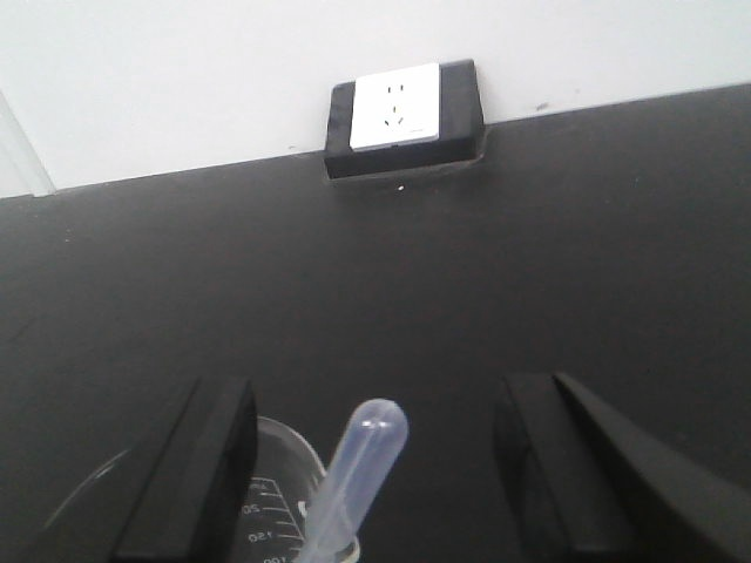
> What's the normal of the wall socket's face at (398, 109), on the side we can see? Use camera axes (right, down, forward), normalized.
x=-0.31, y=-0.40, z=-0.86
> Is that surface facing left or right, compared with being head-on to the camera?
left
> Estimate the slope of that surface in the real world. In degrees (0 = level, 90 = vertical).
30°
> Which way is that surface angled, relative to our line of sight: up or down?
up
